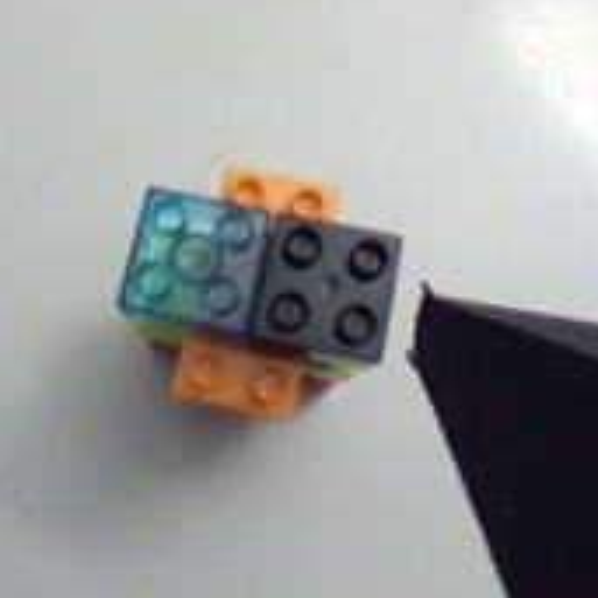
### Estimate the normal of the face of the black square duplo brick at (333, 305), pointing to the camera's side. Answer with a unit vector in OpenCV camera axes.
[0.10, 0.00, -0.99]

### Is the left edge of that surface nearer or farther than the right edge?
nearer

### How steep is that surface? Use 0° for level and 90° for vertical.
10 degrees

